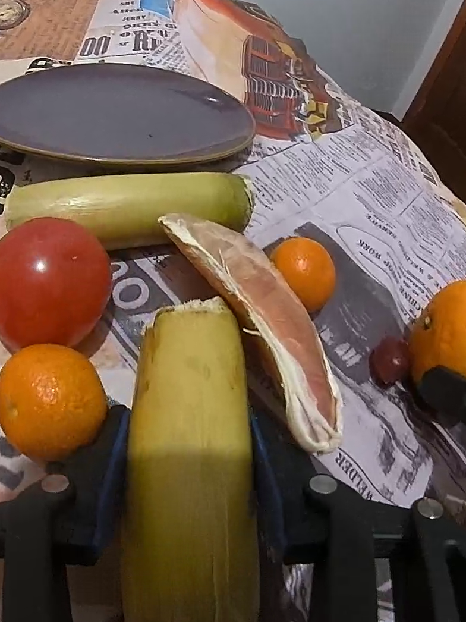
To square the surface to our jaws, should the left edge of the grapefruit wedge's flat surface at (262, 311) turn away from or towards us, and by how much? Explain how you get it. Normal (right, down, forward): x=0.35, y=-0.61, z=-0.71
Line between the fingertips: x=0.99, y=0.01, z=0.13
Result: Turn it 15° away from us.
